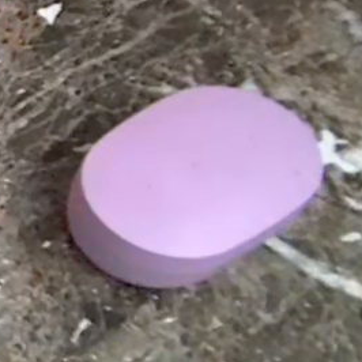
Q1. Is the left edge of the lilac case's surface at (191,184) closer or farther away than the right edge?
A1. Closer.

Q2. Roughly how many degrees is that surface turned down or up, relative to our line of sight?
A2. Up by 32°.

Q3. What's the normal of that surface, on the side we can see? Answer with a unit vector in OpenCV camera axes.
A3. x=0.24, y=-0.51, z=-0.83

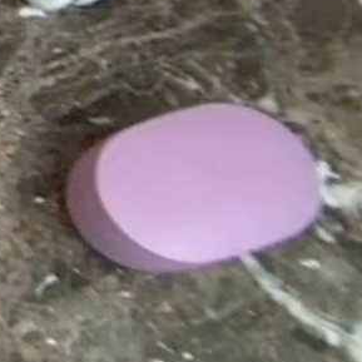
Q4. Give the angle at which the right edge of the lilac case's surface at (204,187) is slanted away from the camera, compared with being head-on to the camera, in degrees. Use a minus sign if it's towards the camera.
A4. 30

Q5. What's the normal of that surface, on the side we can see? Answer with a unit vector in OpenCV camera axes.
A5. x=0.46, y=-0.30, z=-0.84

